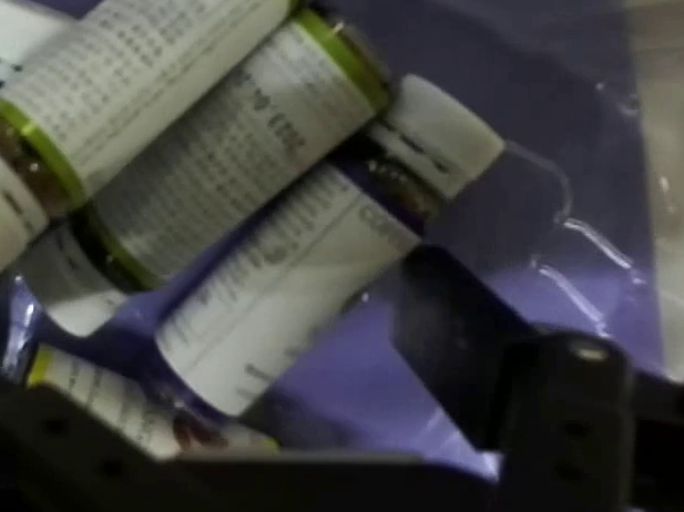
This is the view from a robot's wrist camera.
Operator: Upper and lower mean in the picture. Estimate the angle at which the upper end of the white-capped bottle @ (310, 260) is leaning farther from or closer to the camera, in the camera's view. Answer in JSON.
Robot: {"direction": "closer", "degrees": 2}
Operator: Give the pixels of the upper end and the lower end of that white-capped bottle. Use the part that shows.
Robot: (462, 105) and (168, 404)
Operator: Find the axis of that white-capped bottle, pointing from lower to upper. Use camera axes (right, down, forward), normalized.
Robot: x=0.68, y=-0.73, z=0.00
